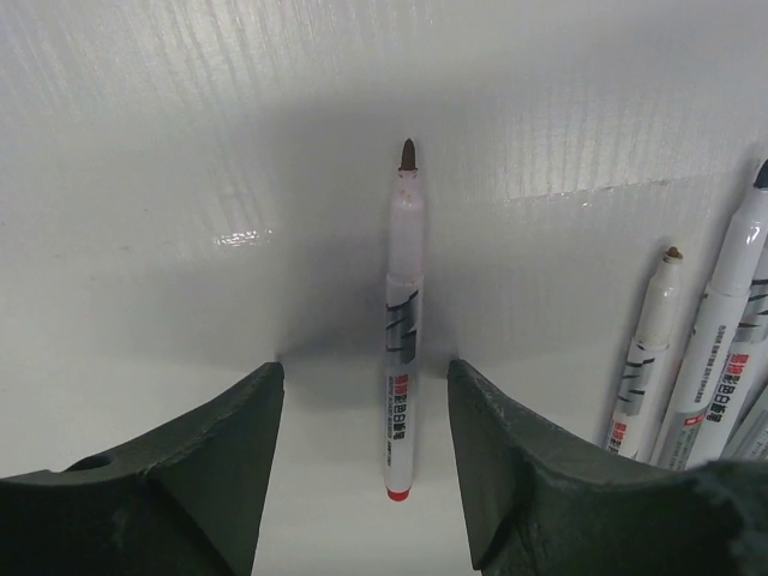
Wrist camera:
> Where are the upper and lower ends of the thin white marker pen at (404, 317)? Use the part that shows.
(410, 139) and (397, 500)
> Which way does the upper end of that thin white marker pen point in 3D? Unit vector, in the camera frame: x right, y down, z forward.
(0.01, -0.87, -0.50)
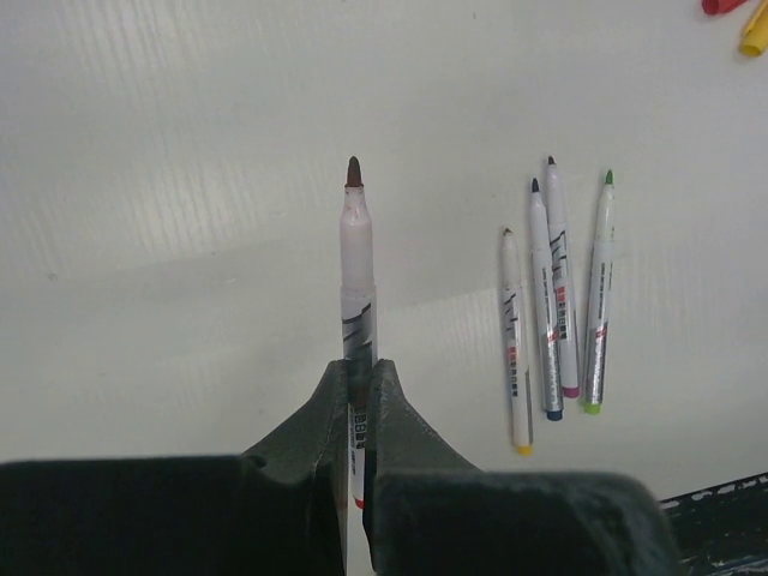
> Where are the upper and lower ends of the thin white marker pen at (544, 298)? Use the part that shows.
(535, 179) and (553, 420)
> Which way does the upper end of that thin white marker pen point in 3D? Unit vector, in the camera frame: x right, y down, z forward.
(-0.15, -0.96, -0.22)
